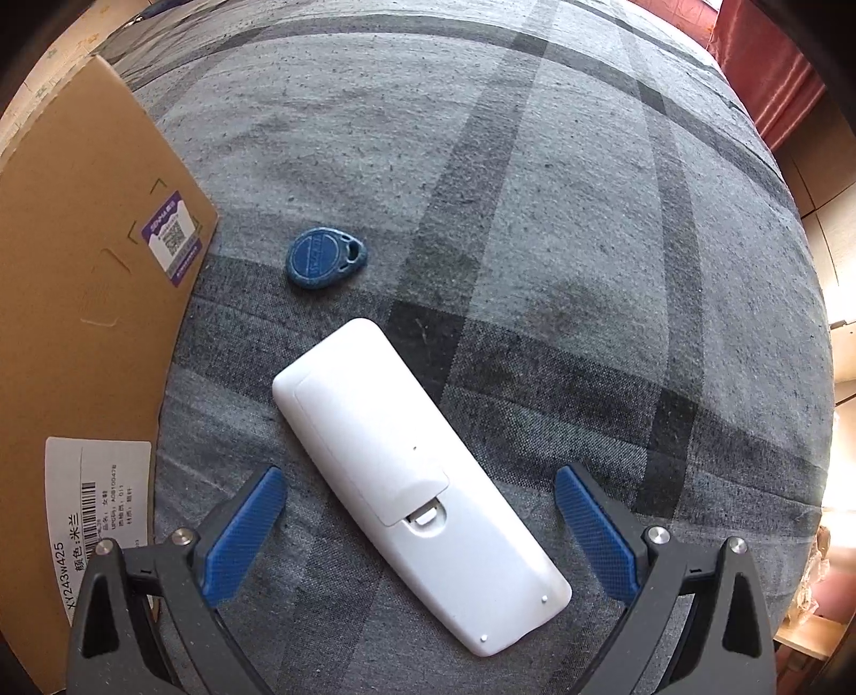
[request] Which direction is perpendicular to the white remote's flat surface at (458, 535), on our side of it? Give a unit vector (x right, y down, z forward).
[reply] x=0.02, y=-0.22, z=-0.98
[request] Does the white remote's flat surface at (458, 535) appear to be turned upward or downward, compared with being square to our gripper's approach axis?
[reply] Up.
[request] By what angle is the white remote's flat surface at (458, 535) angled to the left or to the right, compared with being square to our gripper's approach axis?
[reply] 0 degrees.
